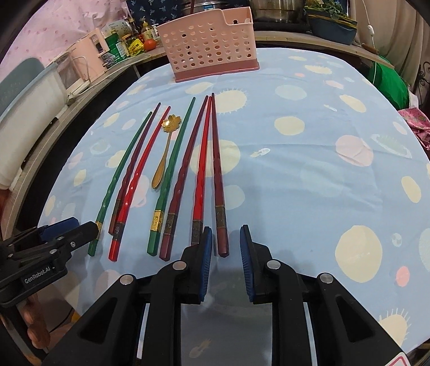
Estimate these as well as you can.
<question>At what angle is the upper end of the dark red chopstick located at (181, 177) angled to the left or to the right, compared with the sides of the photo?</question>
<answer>15° to the right</answer>
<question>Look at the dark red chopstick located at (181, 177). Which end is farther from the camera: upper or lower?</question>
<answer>The upper end</answer>
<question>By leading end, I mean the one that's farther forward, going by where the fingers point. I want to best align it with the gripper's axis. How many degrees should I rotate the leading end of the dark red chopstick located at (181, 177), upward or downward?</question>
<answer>Turn it 43° downward</answer>
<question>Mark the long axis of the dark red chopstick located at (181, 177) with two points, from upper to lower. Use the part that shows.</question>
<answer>(207, 95) and (164, 260)</answer>
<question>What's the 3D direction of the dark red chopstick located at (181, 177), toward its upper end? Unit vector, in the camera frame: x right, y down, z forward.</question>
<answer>x=0.11, y=-0.83, z=0.55</answer>
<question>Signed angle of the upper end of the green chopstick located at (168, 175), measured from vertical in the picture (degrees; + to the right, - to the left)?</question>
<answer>15</answer>
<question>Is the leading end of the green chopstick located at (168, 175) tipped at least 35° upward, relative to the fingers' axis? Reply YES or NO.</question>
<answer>YES</answer>
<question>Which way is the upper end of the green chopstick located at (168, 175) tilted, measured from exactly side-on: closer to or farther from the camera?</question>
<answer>Farther from the camera</answer>
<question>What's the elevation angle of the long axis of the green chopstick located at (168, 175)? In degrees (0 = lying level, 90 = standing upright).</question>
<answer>0°</answer>
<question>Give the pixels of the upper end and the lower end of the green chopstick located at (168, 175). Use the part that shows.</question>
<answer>(194, 97) and (151, 255)</answer>
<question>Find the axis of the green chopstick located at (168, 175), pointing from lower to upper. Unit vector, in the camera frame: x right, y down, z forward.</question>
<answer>x=0.08, y=-0.83, z=0.56</answer>
